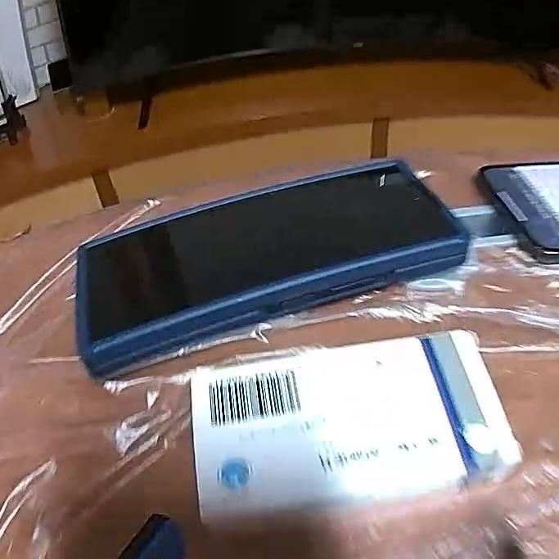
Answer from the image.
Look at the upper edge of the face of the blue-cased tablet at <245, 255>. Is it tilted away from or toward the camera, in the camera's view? Away
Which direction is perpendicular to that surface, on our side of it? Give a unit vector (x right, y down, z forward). (-0.09, -0.71, -0.69)
